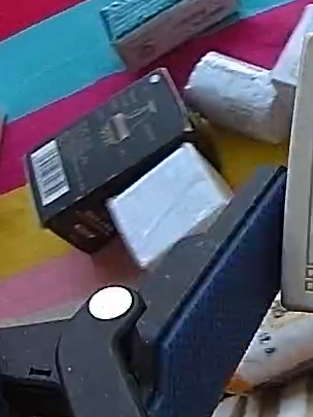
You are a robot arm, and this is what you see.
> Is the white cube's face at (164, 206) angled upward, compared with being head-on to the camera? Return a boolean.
true
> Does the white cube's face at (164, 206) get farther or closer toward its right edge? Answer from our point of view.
closer
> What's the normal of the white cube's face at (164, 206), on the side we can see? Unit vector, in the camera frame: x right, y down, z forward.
(-0.48, -0.34, -0.81)
